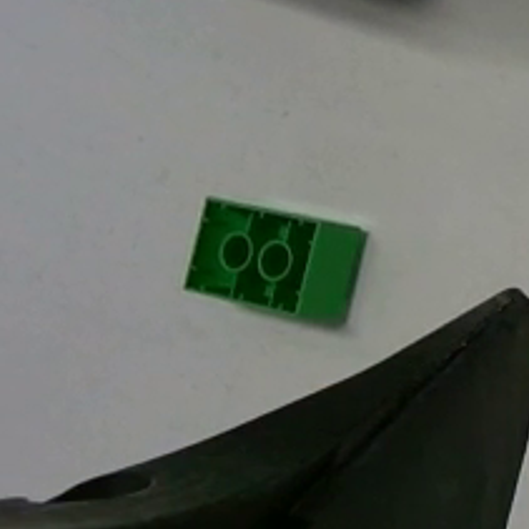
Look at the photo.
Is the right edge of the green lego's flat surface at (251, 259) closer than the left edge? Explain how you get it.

Normal (right, down, forward): [-0.63, -0.11, -0.77]
Result: Yes

